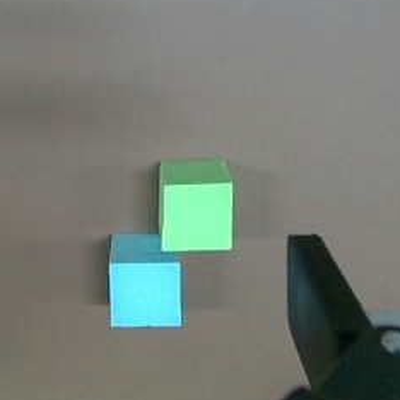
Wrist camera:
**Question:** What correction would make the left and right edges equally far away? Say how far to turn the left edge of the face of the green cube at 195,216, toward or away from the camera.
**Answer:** turn it 6° away from the camera

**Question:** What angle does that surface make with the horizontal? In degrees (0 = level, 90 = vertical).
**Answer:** 2°

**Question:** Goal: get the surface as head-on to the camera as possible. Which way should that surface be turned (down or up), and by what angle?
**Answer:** turn it 22° up

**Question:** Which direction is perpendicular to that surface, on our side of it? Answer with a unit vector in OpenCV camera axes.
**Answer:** x=0.10, y=0.35, z=-0.93

